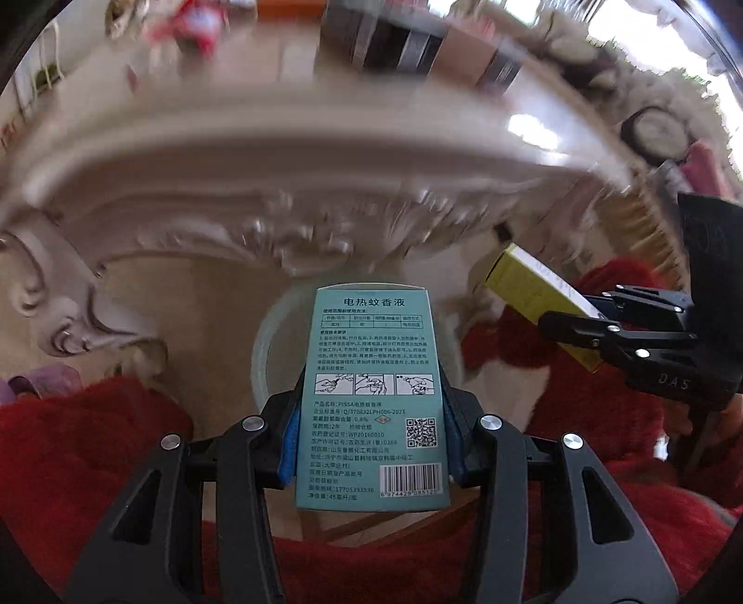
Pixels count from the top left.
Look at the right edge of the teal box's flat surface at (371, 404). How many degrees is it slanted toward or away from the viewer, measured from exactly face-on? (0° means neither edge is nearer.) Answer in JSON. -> {"direction": "away", "degrees": 4}
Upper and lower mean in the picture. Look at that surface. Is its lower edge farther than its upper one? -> nope
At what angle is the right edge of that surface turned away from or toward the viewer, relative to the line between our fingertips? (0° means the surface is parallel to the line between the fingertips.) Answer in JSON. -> {"direction": "away", "degrees": 2}
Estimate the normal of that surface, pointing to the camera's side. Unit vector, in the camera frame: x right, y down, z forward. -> (0.06, -0.59, -0.80)
